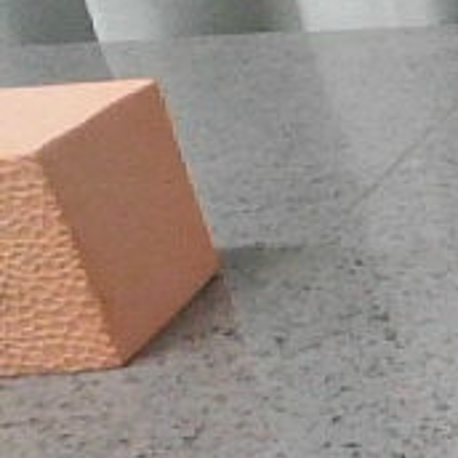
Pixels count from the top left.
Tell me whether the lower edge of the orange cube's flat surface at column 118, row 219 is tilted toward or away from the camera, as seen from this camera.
Toward.
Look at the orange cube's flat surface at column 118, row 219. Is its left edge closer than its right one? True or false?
True.
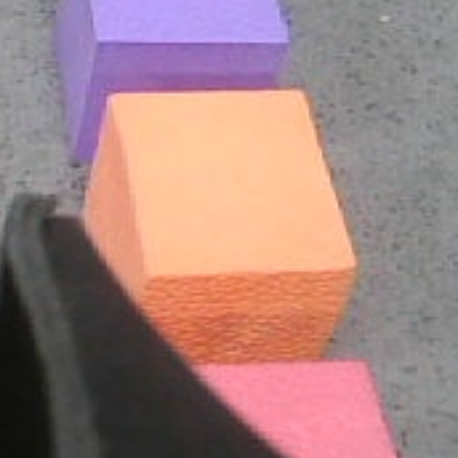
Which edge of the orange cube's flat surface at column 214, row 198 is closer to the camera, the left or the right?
Left.
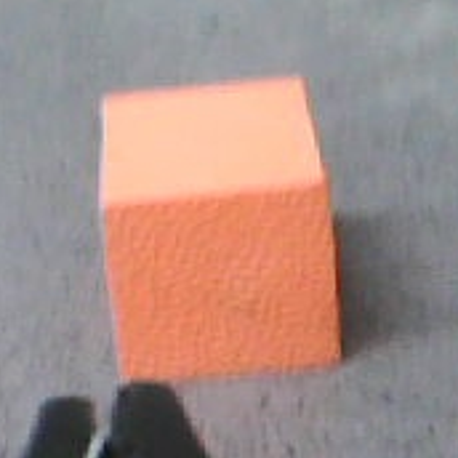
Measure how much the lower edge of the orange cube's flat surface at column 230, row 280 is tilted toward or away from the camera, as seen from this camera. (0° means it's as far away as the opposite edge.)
36 degrees away.
